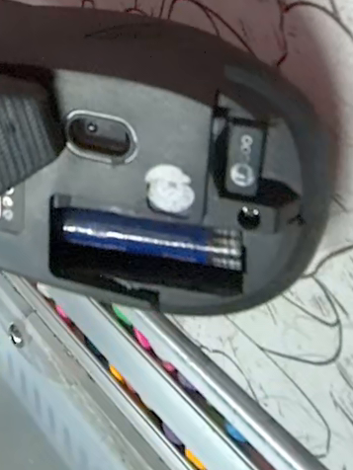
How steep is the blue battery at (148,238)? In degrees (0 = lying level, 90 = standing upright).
39°

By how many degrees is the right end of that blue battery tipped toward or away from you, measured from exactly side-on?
toward by 3°

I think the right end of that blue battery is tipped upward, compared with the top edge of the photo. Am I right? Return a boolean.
false

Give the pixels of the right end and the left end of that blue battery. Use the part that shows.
(243,253) and (57,224)

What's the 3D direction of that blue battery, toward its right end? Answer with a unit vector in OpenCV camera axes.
x=0.99, y=0.12, z=-0.01

